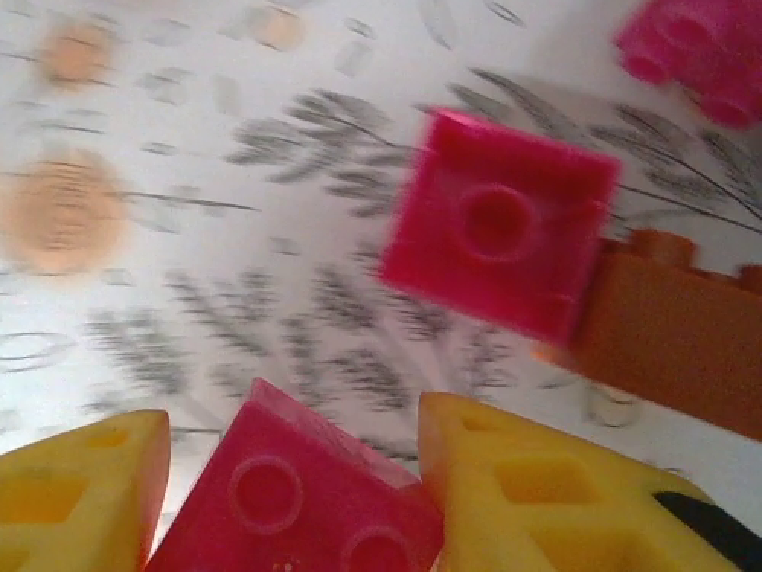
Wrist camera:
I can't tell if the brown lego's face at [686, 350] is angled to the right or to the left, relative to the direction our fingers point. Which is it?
To the left
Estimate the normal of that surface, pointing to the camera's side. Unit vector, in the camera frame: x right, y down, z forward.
[0.00, 0.00, -1.00]
